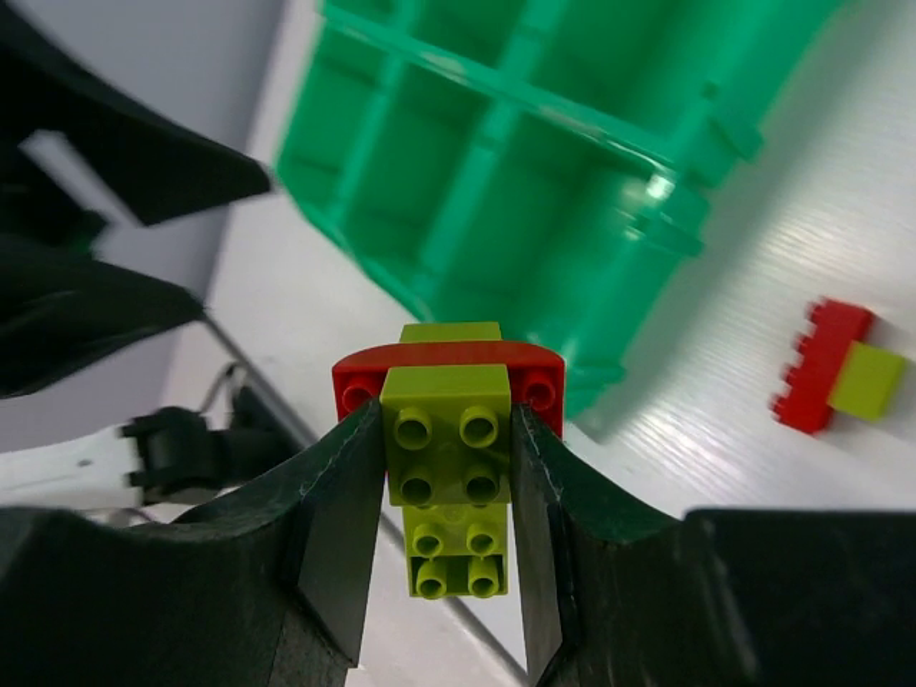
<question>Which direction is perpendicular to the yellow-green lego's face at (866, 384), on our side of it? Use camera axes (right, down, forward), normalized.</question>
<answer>x=-0.64, y=-0.07, z=-0.76</answer>
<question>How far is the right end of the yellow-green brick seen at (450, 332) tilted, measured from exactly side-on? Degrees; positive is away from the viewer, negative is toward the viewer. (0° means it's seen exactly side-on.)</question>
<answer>-4</answer>
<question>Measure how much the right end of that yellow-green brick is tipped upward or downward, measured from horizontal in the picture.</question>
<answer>2° up</answer>
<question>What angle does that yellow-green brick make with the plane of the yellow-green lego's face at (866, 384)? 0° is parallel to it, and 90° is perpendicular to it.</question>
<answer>36°</answer>
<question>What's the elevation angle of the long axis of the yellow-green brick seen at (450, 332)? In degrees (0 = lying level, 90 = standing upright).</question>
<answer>39°</answer>
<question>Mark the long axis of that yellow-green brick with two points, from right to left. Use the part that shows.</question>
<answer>(501, 330) and (399, 333)</answer>
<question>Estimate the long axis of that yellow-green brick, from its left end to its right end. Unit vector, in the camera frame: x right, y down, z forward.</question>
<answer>x=1.00, y=-0.03, z=-0.06</answer>
